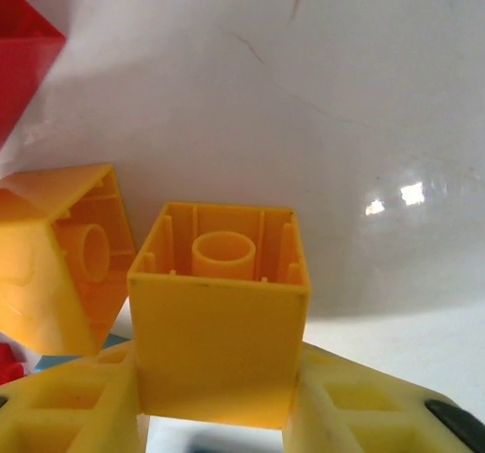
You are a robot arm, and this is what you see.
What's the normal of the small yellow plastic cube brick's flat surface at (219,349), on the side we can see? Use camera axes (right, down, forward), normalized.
[-0.01, 0.42, -0.91]

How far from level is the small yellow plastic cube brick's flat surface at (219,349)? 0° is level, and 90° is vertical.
4°

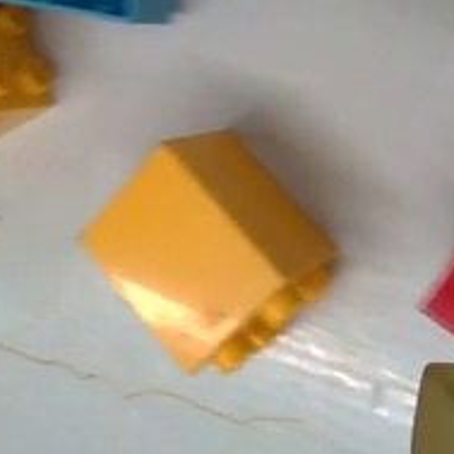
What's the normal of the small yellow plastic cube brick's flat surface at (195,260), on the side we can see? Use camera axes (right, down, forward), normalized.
[-0.43, 0.17, -0.89]

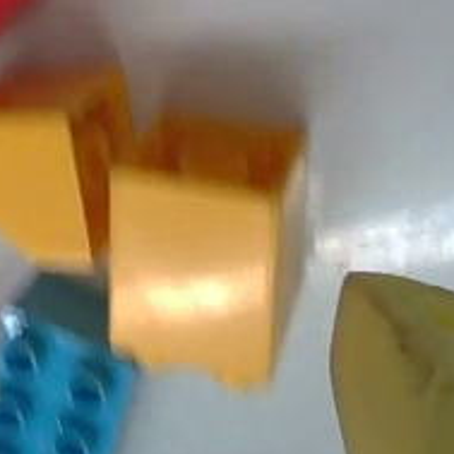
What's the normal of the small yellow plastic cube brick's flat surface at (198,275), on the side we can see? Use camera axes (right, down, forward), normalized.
[-0.23, 0.46, -0.86]

